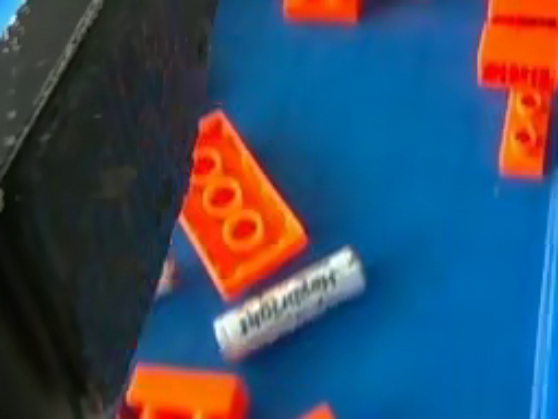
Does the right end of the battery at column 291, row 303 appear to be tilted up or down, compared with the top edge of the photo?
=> up
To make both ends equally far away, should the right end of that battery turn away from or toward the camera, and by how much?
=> 0°
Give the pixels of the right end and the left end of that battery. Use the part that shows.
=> column 361, row 265 and column 218, row 343
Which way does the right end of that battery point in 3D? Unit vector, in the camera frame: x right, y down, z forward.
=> [0.90, -0.43, 0.03]
